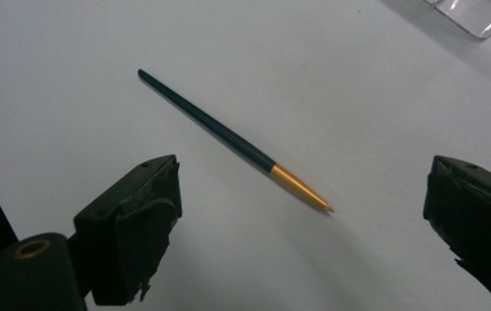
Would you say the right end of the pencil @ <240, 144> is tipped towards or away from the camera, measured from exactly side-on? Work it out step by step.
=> Ends: right <333, 211>; left <137, 71>
Axis, left to right (right, down, forward): (0.77, 0.56, -0.31)
Result: towards the camera
